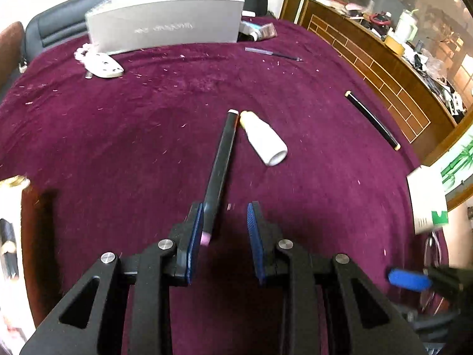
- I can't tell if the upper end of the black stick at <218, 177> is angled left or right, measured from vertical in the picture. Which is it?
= Right
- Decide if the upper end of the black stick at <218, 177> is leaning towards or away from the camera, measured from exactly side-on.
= Away
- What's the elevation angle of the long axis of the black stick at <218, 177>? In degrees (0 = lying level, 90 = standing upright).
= 1°
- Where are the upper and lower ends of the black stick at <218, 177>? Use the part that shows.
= <235, 109> and <202, 245>
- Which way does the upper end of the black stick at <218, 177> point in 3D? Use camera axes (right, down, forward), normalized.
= (0.16, -0.87, 0.47)
